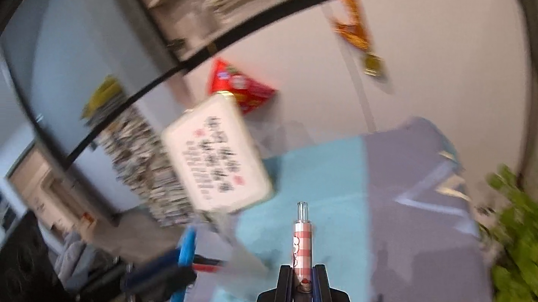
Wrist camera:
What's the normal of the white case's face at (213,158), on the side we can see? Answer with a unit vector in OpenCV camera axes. (-0.24, 0.11, -0.96)
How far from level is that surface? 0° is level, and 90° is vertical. 65 degrees
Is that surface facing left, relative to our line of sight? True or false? true
